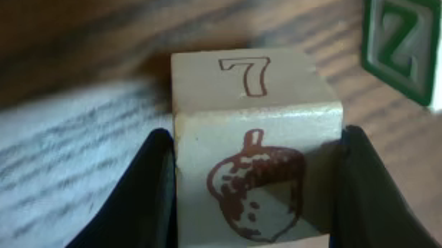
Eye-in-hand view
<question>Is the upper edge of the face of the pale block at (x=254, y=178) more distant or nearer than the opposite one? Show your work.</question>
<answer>Normal (right, down, forward): [0.09, 0.47, -0.88]
Result: nearer</answer>
